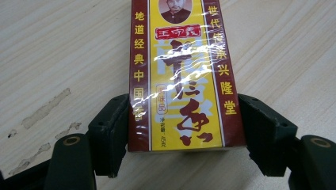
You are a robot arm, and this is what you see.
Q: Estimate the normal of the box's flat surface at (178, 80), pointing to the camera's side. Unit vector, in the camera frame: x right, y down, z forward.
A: [-0.07, -0.30, -0.95]
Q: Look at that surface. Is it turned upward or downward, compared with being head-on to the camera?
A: Up
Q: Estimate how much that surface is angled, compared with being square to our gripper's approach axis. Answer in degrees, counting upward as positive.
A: 35
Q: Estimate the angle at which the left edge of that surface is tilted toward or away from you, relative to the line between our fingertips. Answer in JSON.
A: {"direction": "away", "degrees": 4}
